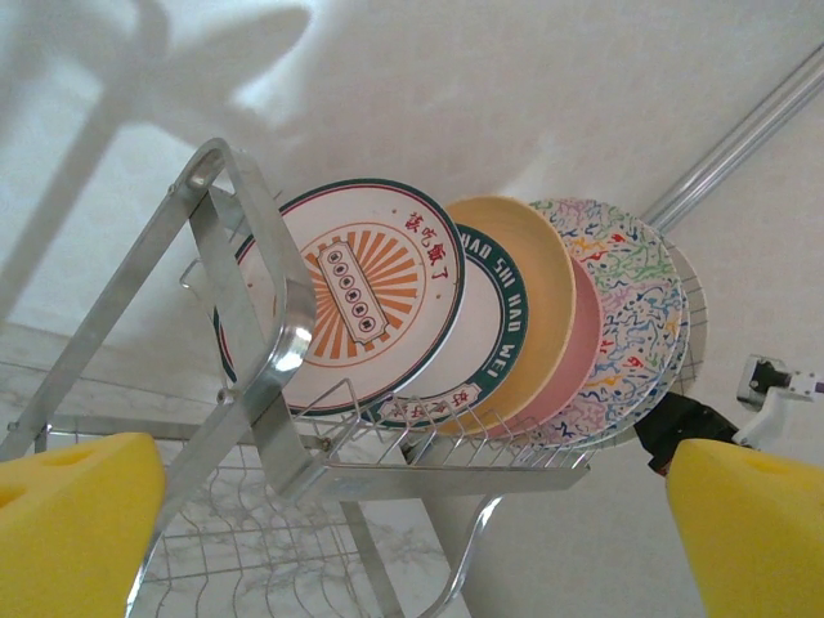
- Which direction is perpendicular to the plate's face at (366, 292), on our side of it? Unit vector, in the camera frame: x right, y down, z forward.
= (-0.27, -0.44, -0.85)
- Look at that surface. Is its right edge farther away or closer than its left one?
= closer
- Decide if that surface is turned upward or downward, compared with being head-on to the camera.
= upward
